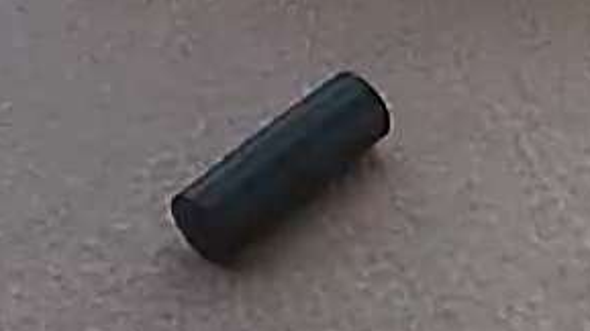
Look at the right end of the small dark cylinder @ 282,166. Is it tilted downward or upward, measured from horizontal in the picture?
Up
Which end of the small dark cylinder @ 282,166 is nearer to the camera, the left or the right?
Left
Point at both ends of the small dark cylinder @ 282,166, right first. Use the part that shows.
378,94 and 185,240
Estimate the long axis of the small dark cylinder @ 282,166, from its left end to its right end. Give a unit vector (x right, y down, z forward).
x=0.69, y=-0.53, z=0.50
